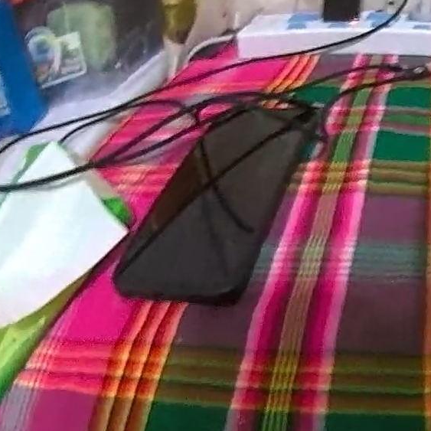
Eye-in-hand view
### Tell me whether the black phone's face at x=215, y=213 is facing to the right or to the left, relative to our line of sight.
to the left

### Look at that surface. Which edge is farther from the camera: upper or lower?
the upper edge

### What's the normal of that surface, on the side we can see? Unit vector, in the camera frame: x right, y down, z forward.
(-0.24, -0.77, -0.59)

